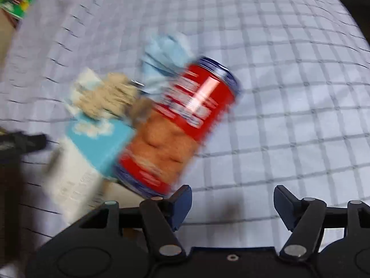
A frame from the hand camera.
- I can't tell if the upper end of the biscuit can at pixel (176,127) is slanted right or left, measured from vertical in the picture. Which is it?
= Right
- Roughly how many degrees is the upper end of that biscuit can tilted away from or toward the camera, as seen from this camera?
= 6 degrees away
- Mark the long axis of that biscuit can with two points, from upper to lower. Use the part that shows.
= (220,63) and (137,193)
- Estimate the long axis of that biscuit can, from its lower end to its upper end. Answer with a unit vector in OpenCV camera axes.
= [0.53, -0.84, 0.06]
